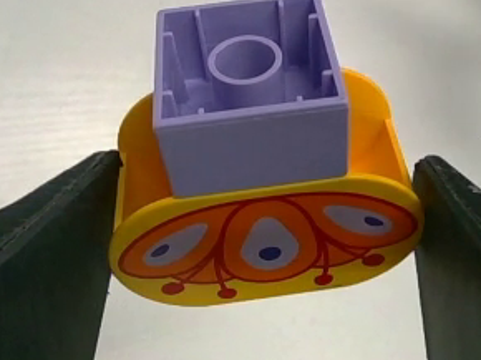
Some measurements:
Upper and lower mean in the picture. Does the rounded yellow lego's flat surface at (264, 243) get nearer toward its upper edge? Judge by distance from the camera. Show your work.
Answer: Normal (right, down, forward): x=0.07, y=0.77, z=-0.63
Result: yep
